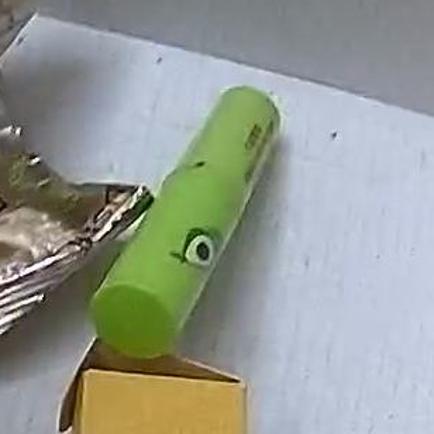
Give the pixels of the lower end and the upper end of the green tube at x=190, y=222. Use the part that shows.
x=114, y=350 and x=263, y=93
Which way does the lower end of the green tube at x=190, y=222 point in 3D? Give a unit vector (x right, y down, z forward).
x=-0.37, y=0.65, z=-0.66
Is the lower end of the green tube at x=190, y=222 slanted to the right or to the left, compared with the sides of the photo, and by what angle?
30 degrees left
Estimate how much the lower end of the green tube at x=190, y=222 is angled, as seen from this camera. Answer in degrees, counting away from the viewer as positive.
-42
